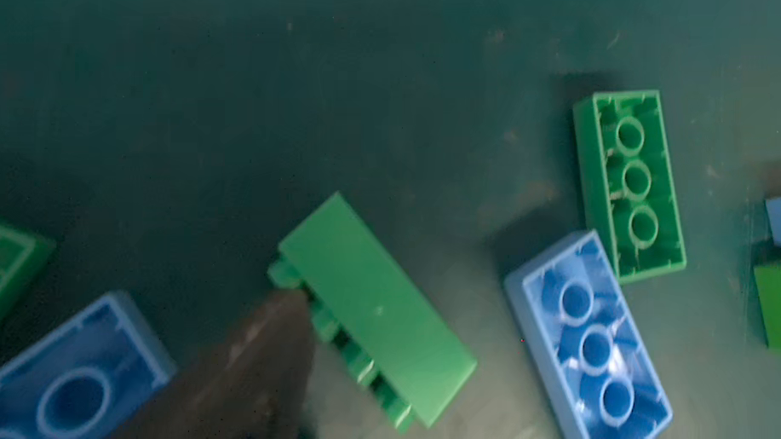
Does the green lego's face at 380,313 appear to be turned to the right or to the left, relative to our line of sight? Right.
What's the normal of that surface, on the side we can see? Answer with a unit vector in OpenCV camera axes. x=0.19, y=-0.06, z=-0.98
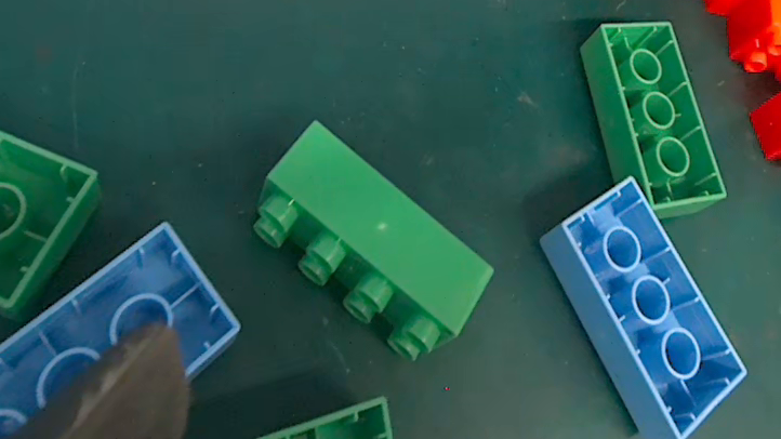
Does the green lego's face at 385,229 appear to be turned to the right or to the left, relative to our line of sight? Right.
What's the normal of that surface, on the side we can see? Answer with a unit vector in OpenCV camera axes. x=0.23, y=-0.23, z=-0.95
